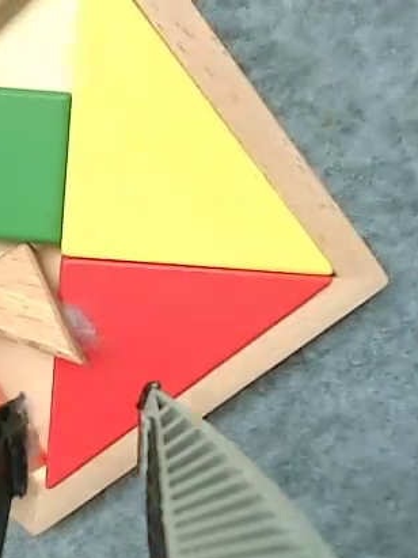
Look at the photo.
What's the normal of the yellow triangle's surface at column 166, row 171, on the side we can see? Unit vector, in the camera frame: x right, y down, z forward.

(0.22, 0.23, -0.95)

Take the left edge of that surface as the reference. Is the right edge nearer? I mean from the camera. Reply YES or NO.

NO

